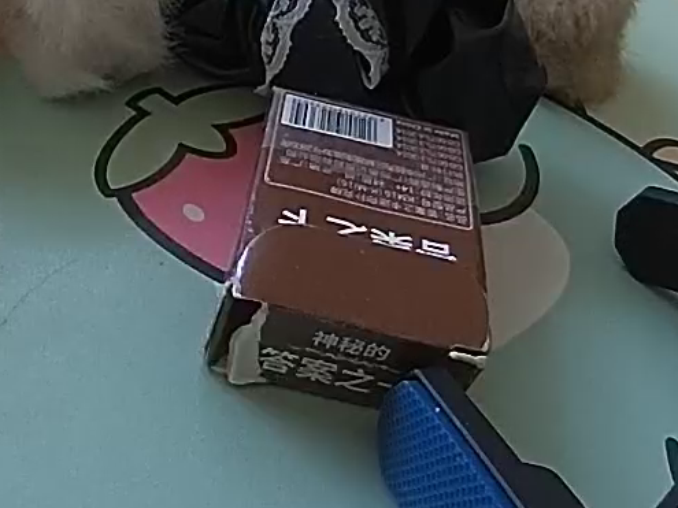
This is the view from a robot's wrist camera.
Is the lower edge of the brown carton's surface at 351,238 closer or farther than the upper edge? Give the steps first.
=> Normal (right, down, forward): (0.27, -0.71, -0.66)
Result: closer
